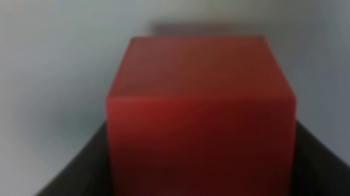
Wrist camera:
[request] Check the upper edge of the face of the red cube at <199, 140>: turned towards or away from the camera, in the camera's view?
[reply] towards
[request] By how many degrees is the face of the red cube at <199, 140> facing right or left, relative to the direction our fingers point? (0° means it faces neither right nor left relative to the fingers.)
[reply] 3° left
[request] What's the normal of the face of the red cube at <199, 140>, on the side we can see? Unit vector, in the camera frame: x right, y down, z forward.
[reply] (-0.04, 0.45, -0.89)
